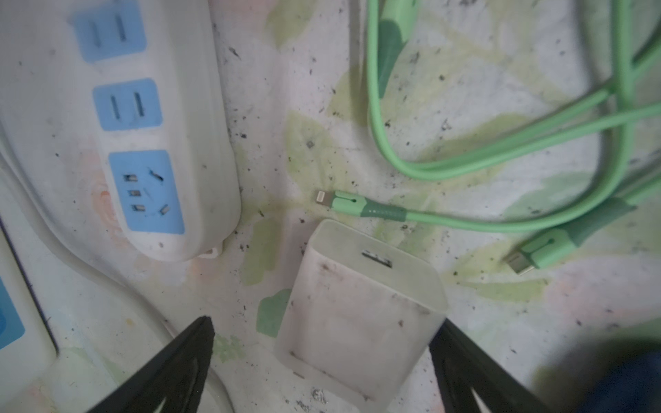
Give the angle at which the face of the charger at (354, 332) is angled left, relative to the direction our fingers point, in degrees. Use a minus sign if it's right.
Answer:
14
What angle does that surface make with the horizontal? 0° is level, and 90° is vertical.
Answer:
1 deg
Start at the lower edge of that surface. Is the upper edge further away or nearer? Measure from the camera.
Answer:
nearer
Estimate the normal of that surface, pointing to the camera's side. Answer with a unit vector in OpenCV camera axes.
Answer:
x=-0.22, y=0.28, z=-0.94
